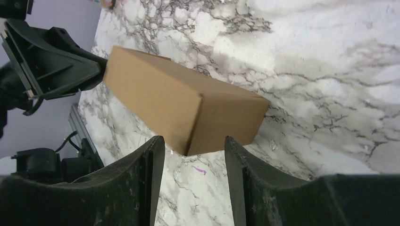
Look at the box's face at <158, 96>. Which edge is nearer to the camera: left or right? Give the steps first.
Normal (right, down, forward): [-0.68, -0.07, -0.73]
Result: right
